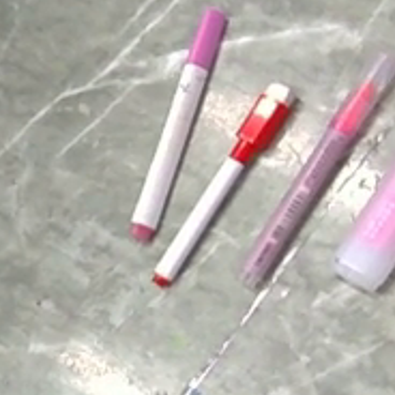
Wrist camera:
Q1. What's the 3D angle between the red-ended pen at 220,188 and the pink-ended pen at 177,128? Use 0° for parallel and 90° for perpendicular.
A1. 17 degrees

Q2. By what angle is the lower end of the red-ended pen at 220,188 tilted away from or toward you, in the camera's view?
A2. Toward me by 1 degree

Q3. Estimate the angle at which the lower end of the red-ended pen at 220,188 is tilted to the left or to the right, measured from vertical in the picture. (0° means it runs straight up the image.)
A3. To the left by 33 degrees

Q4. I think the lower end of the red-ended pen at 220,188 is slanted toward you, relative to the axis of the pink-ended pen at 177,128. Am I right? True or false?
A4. False

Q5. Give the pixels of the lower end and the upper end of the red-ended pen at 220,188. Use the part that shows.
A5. 157,285 and 286,86

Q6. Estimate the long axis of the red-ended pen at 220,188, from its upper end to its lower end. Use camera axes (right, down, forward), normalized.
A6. x=-0.52, y=0.85, z=0.00

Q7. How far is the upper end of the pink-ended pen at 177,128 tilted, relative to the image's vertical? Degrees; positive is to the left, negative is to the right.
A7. -19

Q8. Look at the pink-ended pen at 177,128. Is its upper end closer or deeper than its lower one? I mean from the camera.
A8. Deeper

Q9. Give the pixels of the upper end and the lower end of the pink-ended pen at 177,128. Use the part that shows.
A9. 217,10 and 139,240

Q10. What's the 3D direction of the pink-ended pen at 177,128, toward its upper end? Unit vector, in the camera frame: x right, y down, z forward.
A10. x=0.30, y=-0.94, z=0.16

